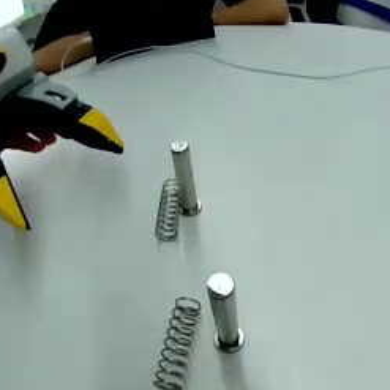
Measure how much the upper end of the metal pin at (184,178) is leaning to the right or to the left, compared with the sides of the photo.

left by 9 degrees

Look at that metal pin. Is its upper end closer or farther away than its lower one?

closer

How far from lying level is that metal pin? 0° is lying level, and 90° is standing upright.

88 degrees

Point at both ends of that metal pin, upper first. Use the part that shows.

(179,140) and (191,215)

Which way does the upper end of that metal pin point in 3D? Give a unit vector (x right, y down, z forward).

[-0.12, -0.73, -0.67]

